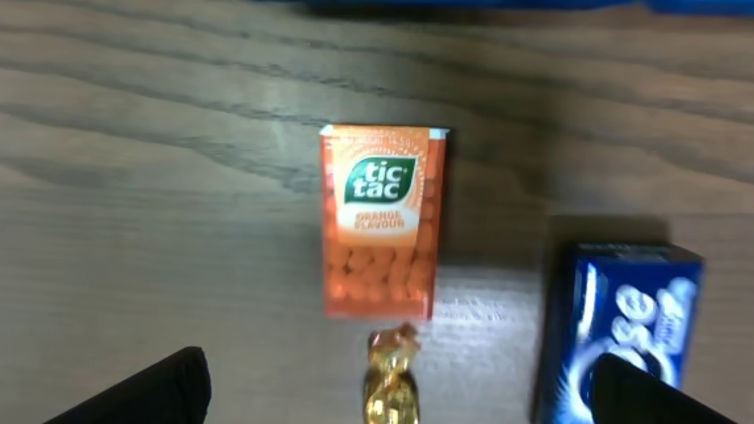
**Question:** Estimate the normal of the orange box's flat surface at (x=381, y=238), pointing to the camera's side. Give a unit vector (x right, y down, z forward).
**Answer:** (-0.06, 0.26, -0.96)

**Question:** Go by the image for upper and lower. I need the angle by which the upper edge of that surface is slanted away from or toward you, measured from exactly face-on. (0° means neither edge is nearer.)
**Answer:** Toward by 19 deg

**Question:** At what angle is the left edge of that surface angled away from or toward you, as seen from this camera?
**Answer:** Away by 3 deg

